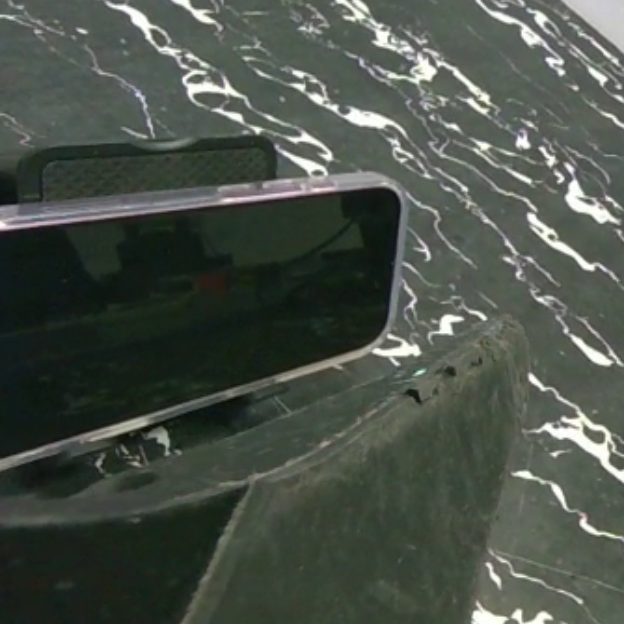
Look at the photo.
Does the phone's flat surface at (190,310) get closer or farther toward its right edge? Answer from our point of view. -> farther
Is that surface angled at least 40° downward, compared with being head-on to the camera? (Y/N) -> N
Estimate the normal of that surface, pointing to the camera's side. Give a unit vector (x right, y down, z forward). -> (0.56, 0.40, -0.73)
